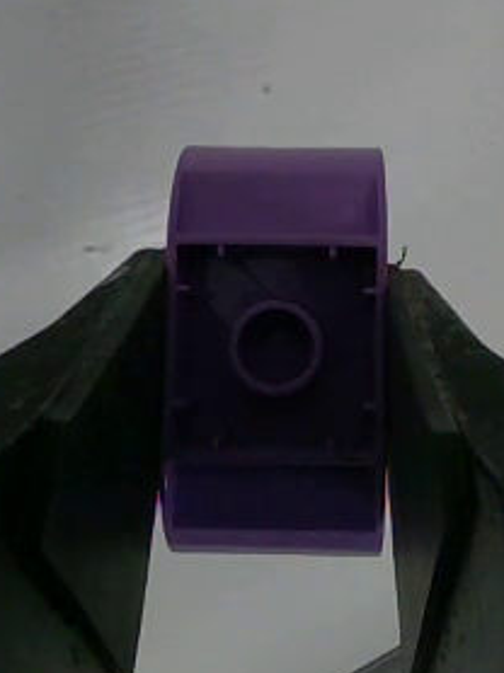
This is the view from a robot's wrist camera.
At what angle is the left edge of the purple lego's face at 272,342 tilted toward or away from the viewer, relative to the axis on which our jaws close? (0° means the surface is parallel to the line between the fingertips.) away by 1°
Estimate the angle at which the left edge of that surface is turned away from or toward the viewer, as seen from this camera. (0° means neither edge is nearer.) away by 3°
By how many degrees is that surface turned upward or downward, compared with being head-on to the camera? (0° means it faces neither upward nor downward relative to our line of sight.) up by 1°
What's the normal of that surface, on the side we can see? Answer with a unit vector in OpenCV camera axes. [-0.08, -0.02, -1.00]
